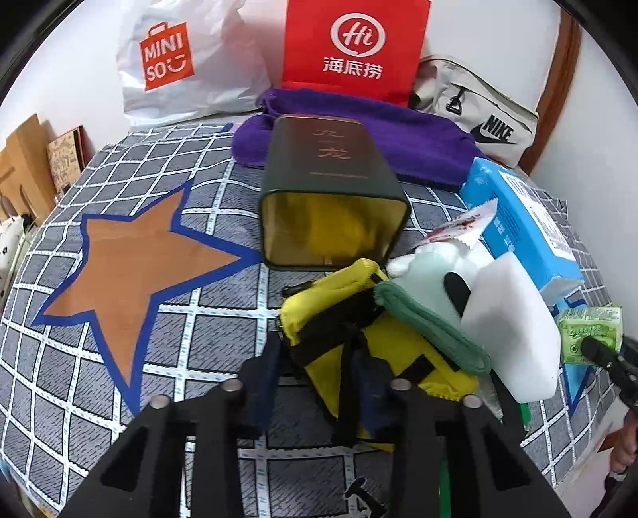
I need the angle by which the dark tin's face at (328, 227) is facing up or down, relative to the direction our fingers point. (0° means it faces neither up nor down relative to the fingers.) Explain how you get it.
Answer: Normal (right, down, forward): x=0.07, y=0.79, z=-0.61
Fingers: x=-0.03, y=-0.19, z=0.98
Result: down by 41°
